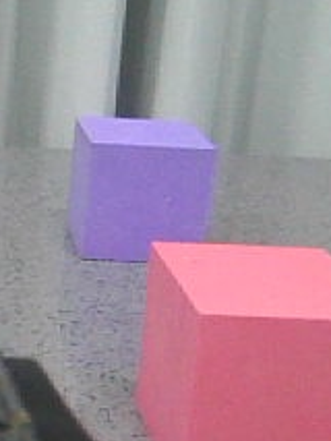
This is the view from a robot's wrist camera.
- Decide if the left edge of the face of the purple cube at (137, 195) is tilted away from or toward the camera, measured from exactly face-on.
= toward the camera
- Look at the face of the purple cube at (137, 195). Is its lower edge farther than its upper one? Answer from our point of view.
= yep
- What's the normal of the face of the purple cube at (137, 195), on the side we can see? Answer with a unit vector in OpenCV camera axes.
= x=0.20, y=0.34, z=-0.92
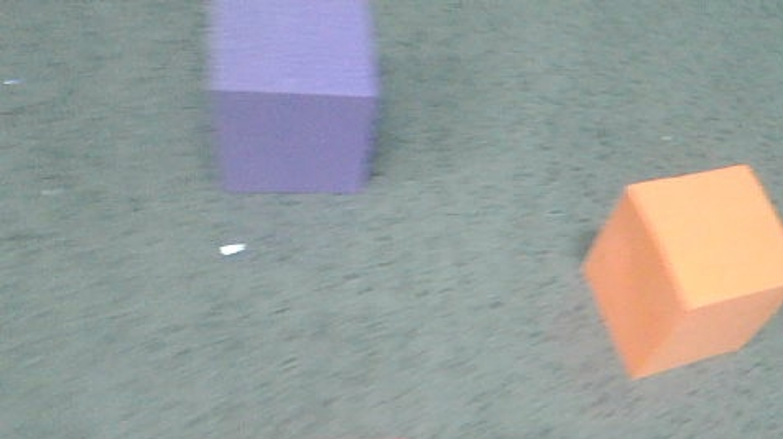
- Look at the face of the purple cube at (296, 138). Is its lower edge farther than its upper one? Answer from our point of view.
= yep
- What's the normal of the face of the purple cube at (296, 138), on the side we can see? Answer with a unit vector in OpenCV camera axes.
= x=0.08, y=0.80, z=-0.59
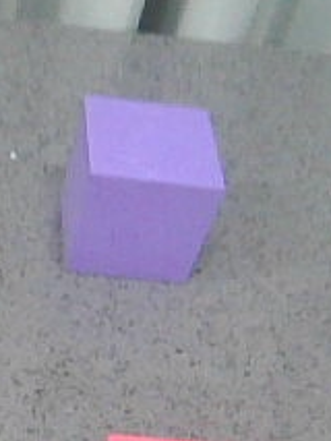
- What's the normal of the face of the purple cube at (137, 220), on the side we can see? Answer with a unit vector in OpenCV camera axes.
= x=0.10, y=0.66, z=-0.74
